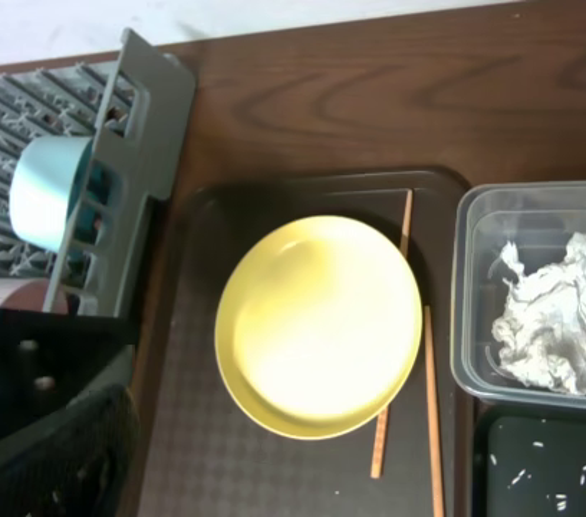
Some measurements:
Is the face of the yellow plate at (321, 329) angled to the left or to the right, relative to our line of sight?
Left
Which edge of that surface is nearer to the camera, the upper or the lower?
Lower
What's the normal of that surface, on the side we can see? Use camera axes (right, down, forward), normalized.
x=-0.41, y=-0.28, z=-0.86
